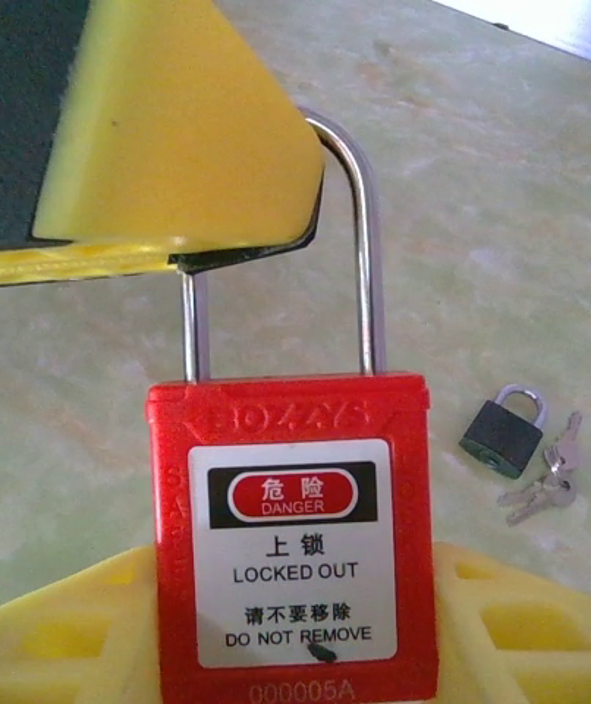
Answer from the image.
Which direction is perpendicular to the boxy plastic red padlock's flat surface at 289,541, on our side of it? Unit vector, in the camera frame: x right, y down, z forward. x=0.07, y=-0.02, z=-1.00
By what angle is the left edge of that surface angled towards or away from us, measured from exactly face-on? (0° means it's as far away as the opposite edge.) 4 degrees towards.
